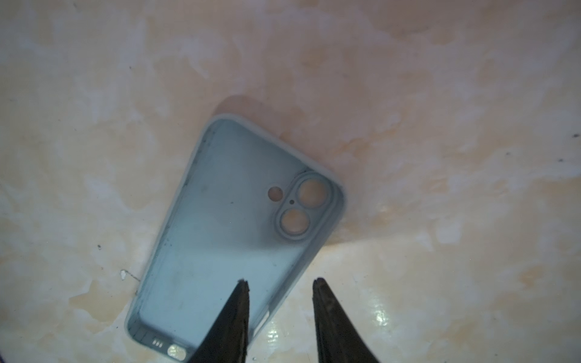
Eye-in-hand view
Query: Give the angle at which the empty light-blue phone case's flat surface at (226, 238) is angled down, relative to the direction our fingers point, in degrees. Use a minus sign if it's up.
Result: -10
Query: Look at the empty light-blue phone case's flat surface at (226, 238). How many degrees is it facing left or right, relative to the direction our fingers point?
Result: left by 4°
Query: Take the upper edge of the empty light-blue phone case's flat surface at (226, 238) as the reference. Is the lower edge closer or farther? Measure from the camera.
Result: farther
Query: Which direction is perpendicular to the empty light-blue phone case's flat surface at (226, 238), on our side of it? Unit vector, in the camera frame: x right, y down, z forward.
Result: (-0.02, 0.33, -0.94)
